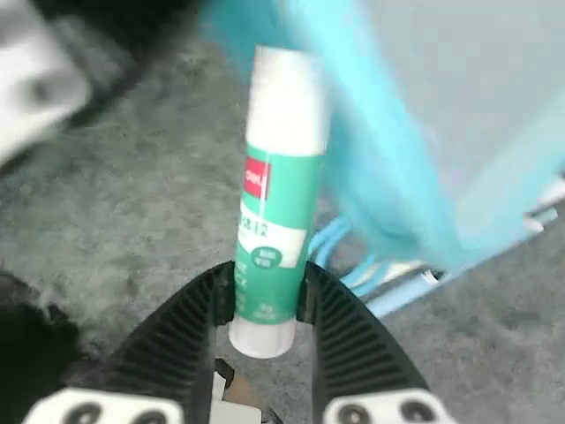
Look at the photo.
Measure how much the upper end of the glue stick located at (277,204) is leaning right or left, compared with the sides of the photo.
Right by 7 deg.
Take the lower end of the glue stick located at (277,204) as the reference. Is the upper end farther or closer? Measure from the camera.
Closer.
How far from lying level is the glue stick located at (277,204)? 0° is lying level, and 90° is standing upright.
5 deg.
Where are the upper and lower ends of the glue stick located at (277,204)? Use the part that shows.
(295,48) and (259,358)
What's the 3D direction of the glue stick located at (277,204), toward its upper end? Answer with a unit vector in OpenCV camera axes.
[0.12, -0.96, -0.25]
